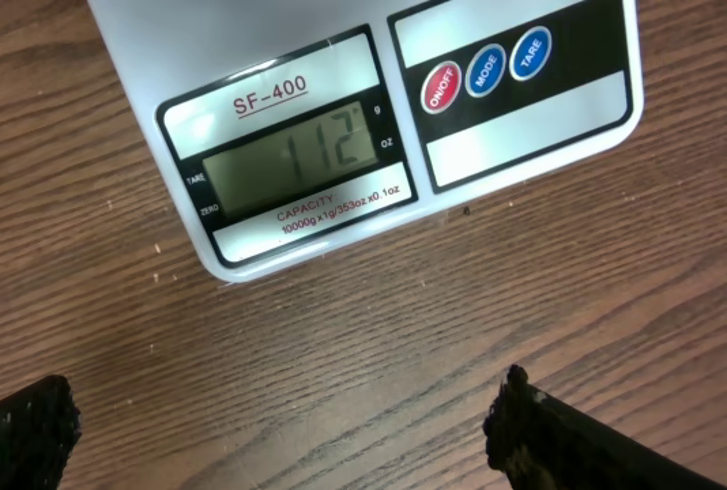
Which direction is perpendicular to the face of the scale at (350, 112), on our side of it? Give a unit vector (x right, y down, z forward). x=0.21, y=0.28, z=-0.93
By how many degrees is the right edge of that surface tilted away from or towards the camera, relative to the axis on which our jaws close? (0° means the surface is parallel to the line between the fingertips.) 4° away
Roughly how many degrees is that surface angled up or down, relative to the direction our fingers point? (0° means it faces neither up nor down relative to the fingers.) 9° up
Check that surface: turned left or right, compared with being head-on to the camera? right
